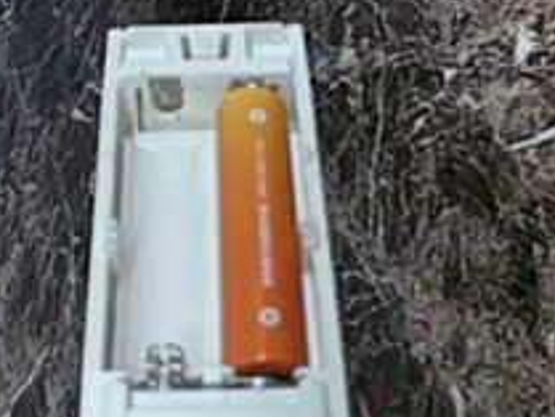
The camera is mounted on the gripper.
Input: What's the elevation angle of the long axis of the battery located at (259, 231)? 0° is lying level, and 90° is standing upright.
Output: 6 degrees
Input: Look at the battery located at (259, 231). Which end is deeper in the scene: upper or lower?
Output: upper
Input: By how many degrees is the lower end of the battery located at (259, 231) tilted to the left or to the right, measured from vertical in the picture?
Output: right by 4 degrees
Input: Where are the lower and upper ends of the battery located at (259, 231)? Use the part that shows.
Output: (269, 377) and (248, 86)
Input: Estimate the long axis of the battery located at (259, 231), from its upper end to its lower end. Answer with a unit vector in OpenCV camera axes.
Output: [0.07, 0.80, -0.60]
